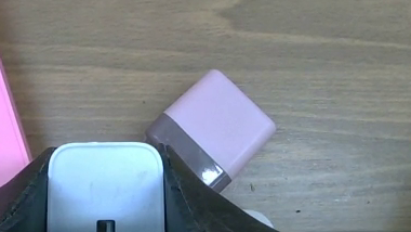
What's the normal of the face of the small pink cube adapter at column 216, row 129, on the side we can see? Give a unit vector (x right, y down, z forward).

[0.19, -0.19, -0.96]

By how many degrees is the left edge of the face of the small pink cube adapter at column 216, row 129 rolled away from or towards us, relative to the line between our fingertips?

Towards by 1°

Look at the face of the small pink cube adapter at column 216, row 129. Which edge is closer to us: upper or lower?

Lower

